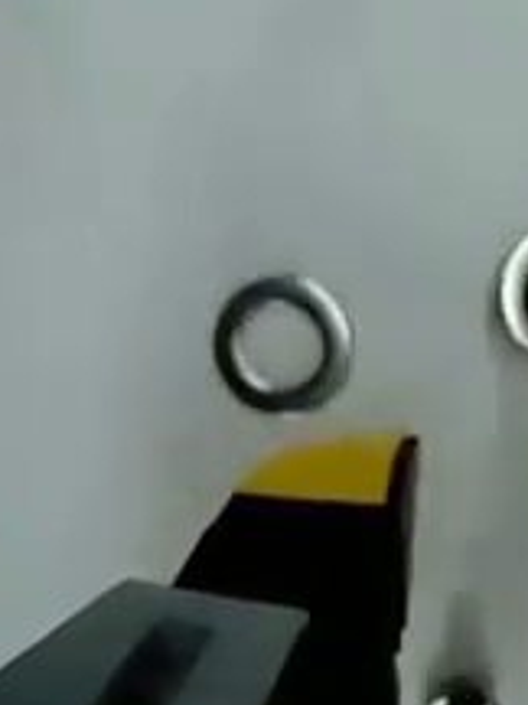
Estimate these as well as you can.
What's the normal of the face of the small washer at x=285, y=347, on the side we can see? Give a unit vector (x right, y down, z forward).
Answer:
x=-0.17, y=-0.01, z=-0.98
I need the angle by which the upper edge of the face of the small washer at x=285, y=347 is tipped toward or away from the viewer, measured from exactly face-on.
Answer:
1° away
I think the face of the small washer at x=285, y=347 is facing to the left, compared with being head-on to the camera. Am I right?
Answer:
yes
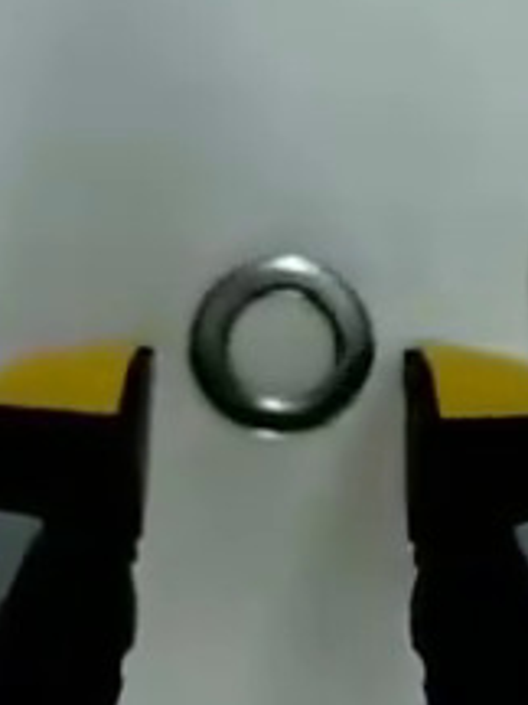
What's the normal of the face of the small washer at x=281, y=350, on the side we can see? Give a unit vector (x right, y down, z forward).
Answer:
x=0.02, y=0.10, z=-0.99
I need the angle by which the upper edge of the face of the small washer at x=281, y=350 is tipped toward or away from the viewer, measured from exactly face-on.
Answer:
6° toward
